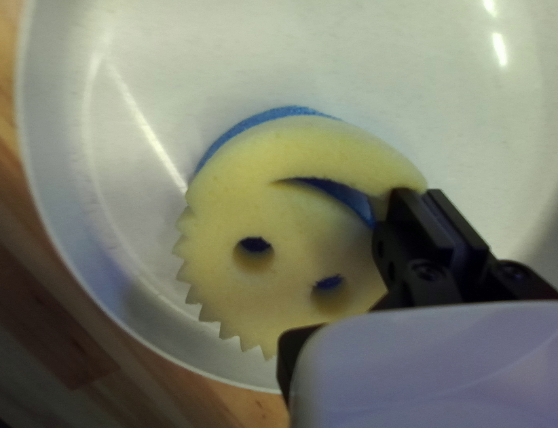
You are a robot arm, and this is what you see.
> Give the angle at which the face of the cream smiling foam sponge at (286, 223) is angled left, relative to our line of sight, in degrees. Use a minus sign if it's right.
-2
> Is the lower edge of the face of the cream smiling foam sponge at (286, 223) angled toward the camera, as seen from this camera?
no
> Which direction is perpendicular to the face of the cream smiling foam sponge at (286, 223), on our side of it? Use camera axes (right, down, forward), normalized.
x=0.02, y=0.44, z=-0.90
